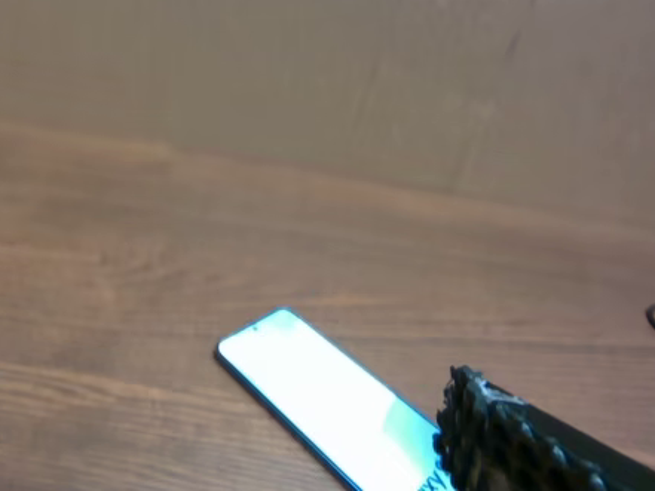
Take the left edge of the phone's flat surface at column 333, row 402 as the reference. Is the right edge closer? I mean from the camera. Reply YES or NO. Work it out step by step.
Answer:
Normal (right, down, forward): x=0.26, y=-0.81, z=-0.52
Result: NO
